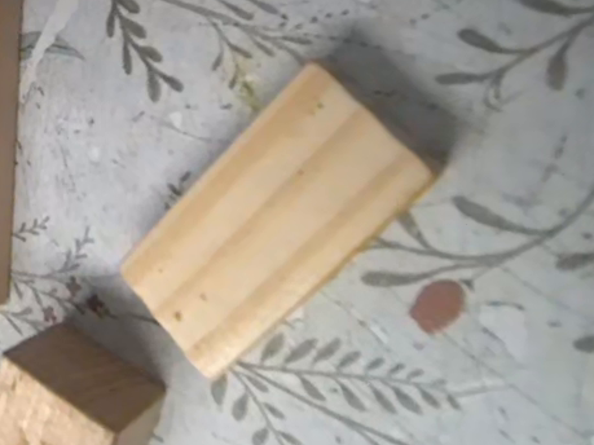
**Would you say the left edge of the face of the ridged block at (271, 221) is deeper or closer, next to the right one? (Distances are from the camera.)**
Deeper.

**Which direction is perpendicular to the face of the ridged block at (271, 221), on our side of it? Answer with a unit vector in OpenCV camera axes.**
[-0.24, 0.15, -0.96]

